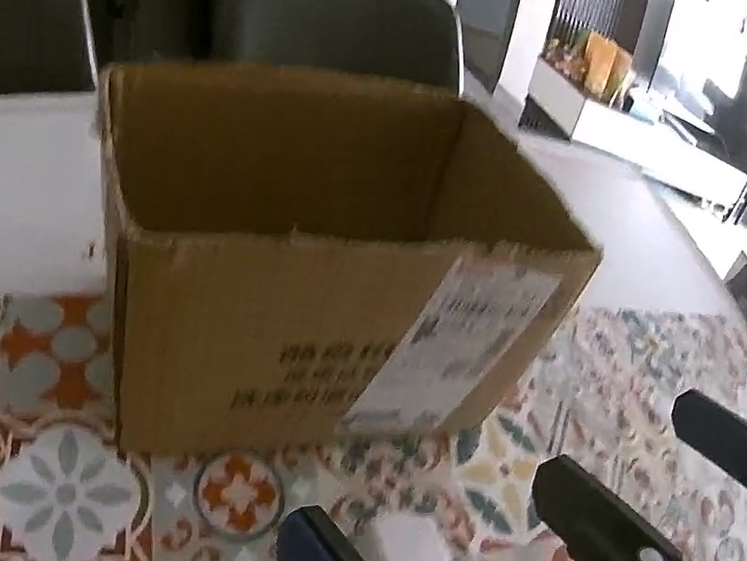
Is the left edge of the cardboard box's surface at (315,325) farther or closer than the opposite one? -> closer
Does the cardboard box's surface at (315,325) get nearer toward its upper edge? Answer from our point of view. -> yes
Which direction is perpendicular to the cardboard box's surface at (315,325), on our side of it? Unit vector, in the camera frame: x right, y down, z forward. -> [0.31, 0.72, -0.62]
